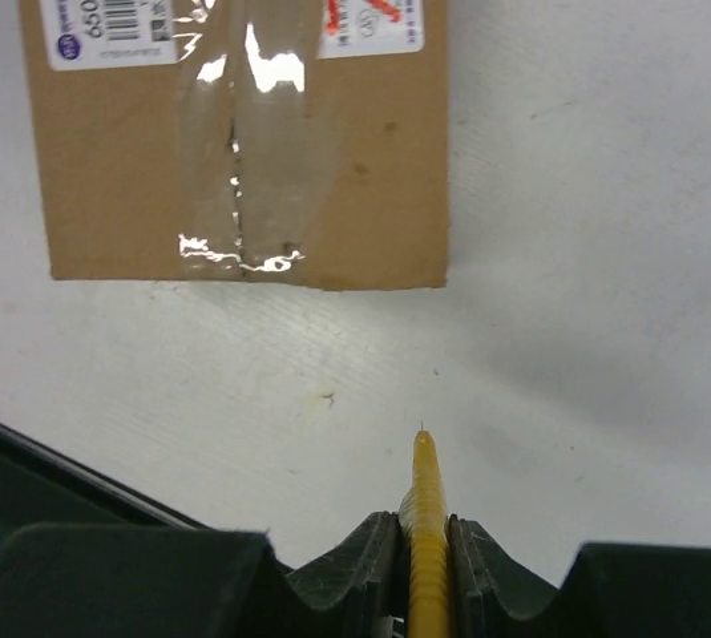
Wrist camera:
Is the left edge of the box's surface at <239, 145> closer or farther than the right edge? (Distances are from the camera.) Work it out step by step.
Normal (right, down, forward): (-0.11, 0.33, -0.94)
Result: Farther
